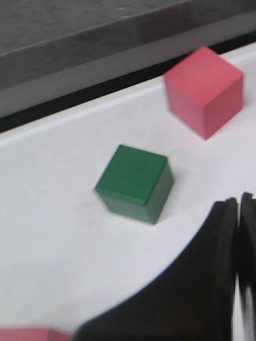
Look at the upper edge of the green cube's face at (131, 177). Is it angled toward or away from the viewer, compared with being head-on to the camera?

Away

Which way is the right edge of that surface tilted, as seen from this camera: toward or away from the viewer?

Toward

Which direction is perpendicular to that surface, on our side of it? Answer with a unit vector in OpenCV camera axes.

(-0.26, -0.42, -0.87)

